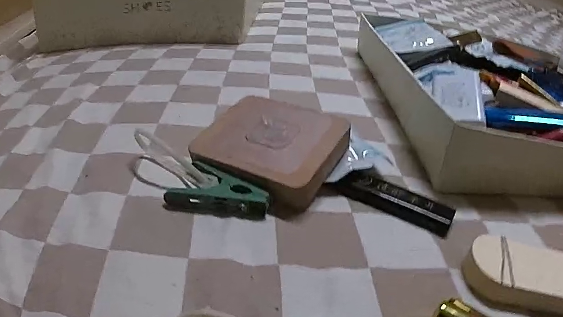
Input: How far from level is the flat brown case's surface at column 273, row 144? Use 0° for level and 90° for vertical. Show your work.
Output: Normal (right, down, forward): x=-0.06, y=-0.75, z=-0.66
Up: x=0.05, y=-0.83, z=-0.55
Result: 10°
